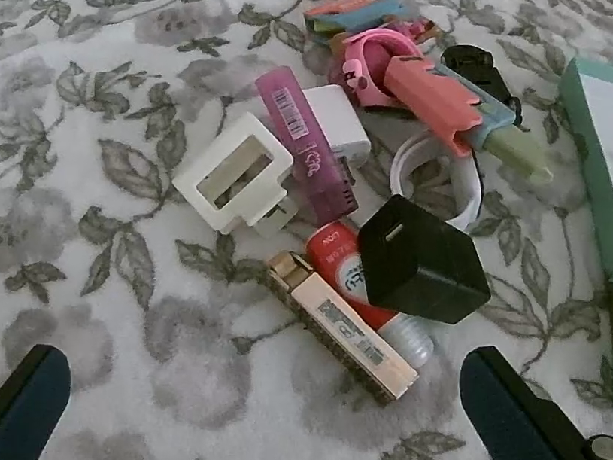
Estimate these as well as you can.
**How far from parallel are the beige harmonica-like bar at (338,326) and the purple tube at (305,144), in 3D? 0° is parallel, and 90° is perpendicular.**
26 degrees

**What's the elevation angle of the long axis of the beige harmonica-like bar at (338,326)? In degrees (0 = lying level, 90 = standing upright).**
1 degree

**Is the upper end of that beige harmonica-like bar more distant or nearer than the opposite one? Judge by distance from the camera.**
more distant

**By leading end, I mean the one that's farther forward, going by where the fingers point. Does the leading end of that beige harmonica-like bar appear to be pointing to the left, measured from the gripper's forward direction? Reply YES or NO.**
YES

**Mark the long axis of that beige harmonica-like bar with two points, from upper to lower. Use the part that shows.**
(273,257) and (403,395)

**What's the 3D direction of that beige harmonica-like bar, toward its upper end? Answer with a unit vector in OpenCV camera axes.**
x=-0.66, y=-0.66, z=0.36

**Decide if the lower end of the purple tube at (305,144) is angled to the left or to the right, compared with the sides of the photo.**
to the right

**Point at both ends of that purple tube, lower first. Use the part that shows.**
(341,218) and (268,72)

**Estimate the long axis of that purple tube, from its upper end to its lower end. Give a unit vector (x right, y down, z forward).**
x=0.42, y=0.90, z=-0.06

